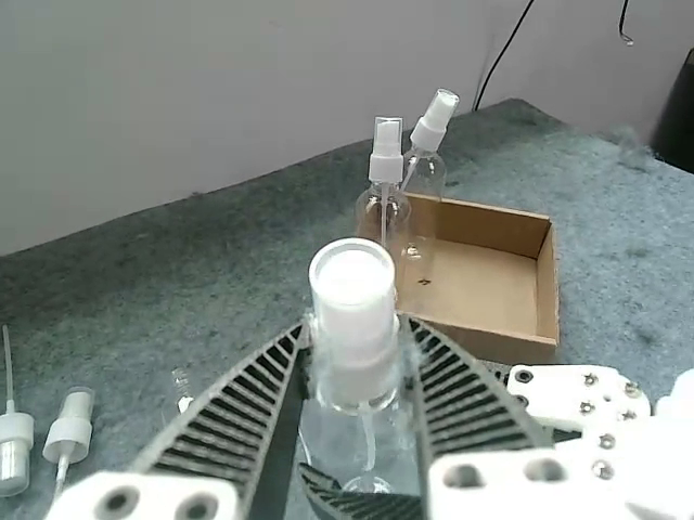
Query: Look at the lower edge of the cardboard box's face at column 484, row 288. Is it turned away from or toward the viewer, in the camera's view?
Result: Toward.
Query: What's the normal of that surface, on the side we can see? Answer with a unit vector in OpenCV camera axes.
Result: x=0.01, y=-0.76, z=-0.64
